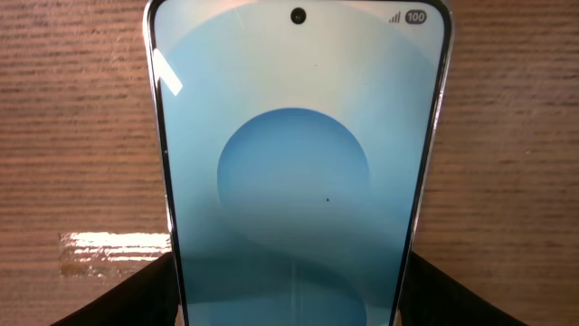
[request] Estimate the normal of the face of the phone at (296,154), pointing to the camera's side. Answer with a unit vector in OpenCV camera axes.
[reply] [-0.02, 0.31, -0.95]
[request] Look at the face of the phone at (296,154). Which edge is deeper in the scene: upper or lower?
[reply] the lower edge
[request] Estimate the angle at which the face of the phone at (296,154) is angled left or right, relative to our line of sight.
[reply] 0 degrees
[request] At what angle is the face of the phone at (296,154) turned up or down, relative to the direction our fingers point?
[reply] 8 degrees up
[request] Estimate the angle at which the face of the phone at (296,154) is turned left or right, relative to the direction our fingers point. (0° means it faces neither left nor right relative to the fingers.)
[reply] 1 degree left
